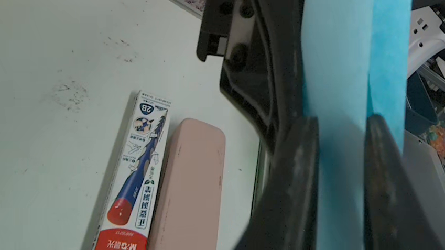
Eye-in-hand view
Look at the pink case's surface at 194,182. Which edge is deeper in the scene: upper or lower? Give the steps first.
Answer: Normal (right, down, forward): x=0.49, y=-0.56, z=-0.67
Result: upper
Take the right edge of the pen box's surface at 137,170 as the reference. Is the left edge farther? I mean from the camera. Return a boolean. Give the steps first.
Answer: Normal (right, down, forward): x=0.46, y=-0.58, z=-0.67
Result: false
